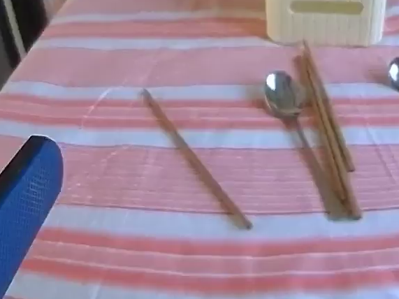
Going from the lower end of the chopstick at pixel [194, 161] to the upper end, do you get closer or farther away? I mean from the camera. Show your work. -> Ends: upper [142, 89]; lower [249, 230]
Axis, lower to upper (right, down, forward): (-0.46, -0.59, 0.66)
Result: Farther away
